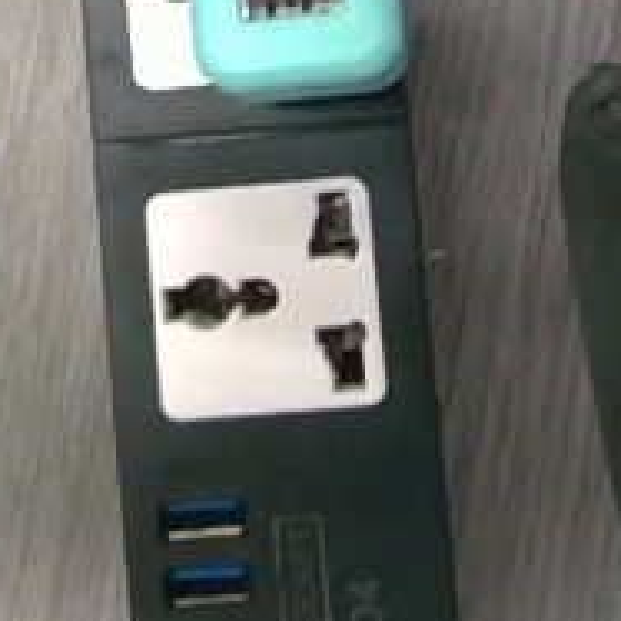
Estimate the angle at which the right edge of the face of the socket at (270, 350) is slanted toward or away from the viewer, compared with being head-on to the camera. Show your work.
Normal (right, down, forward): x=-0.02, y=0.16, z=-0.99
Result: 2 deg toward
